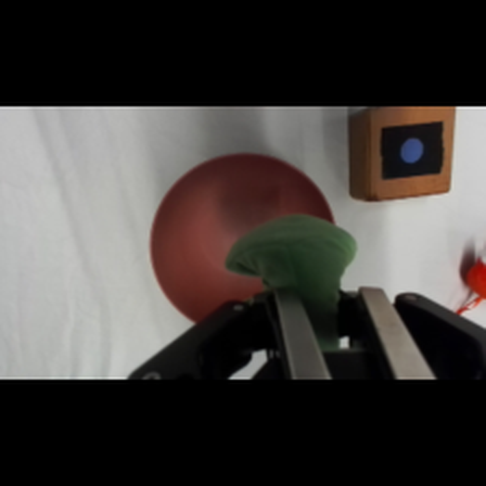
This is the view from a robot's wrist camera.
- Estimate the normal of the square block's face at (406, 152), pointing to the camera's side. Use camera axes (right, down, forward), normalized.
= (0.04, 0.23, -0.97)
